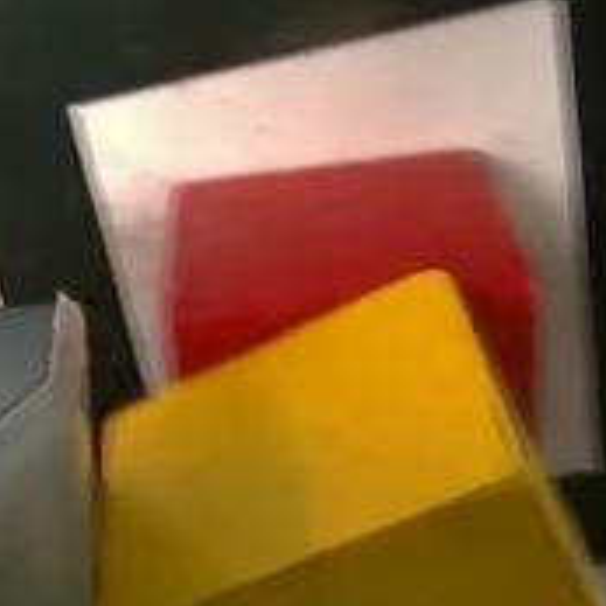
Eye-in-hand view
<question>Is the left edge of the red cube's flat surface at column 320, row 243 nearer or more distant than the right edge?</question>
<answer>More distant.</answer>
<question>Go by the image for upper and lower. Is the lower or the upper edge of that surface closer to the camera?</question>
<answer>Lower.</answer>
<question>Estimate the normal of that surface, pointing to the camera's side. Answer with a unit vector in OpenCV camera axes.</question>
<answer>x=-0.09, y=-0.91, z=-0.42</answer>
